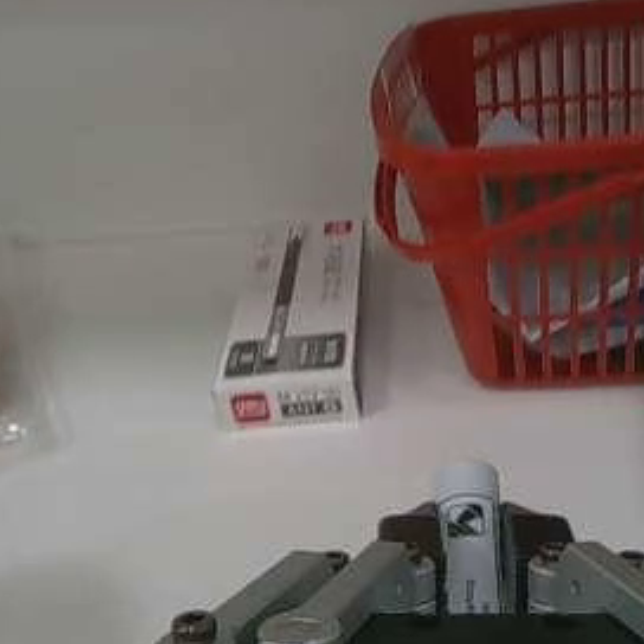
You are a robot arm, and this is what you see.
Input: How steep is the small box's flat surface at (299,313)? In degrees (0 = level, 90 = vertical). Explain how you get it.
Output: Normal (right, down, forward): x=-0.17, y=-0.84, z=-0.52
Up: x=-0.16, y=-0.83, z=-0.53
Result: 1°
